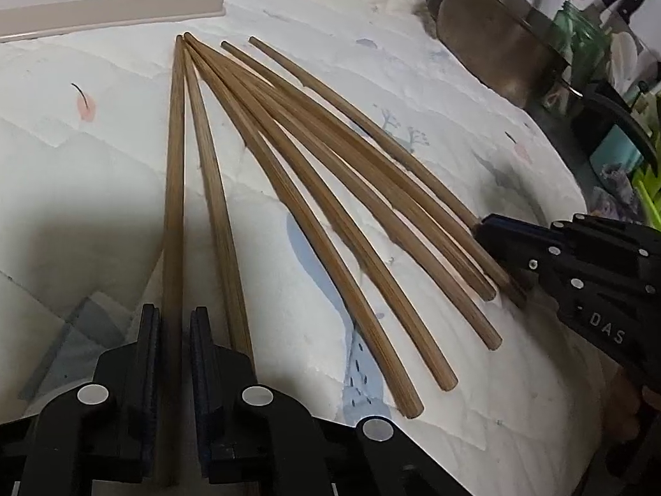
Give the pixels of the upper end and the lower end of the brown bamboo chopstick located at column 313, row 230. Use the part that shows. column 190, row 52 and column 414, row 417
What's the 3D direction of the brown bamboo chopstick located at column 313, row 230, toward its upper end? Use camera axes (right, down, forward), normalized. [-0.51, -0.80, 0.31]
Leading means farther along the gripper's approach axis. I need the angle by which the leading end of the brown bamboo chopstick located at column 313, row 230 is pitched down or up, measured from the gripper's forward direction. Up by 39°.
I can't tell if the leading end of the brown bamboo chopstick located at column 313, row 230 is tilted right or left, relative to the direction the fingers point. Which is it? Left.
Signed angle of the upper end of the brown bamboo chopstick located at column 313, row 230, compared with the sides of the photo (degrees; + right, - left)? -32
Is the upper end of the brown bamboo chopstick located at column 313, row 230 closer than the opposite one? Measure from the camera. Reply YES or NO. NO
